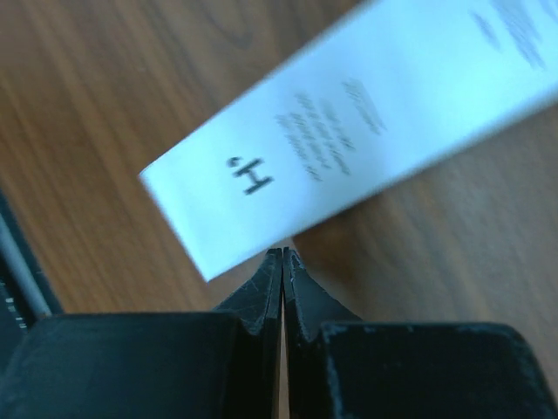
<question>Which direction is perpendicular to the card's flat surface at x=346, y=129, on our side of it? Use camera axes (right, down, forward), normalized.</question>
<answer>(-0.26, 0.19, -0.95)</answer>
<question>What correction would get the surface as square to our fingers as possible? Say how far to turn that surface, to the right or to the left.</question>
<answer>turn it 18 degrees right</answer>
